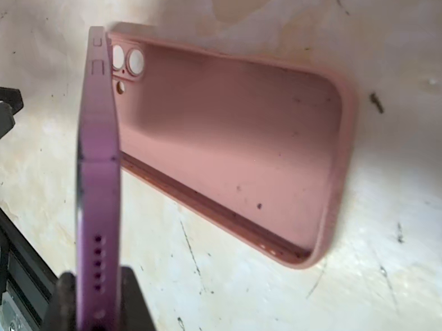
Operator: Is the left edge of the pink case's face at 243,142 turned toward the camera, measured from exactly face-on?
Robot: No
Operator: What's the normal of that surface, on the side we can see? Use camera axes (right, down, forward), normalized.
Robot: (-0.57, 0.15, -0.81)
